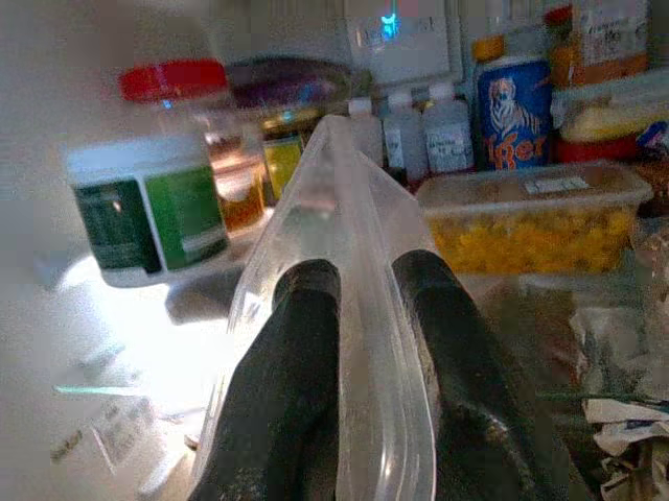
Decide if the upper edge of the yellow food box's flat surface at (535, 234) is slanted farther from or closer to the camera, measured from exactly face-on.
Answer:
closer
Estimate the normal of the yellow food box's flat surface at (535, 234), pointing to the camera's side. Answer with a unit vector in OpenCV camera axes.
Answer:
[-0.34, 0.43, -0.84]
